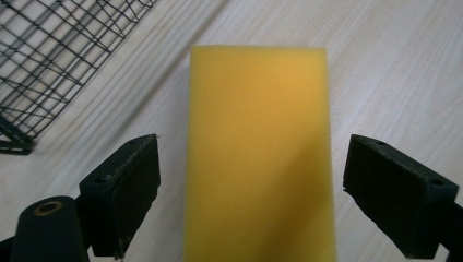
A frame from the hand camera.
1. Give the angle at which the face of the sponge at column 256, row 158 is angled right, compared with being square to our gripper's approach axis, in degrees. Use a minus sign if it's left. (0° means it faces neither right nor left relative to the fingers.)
1
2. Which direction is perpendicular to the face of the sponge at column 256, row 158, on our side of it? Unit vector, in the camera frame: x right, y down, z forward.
(0.02, -0.14, -0.99)
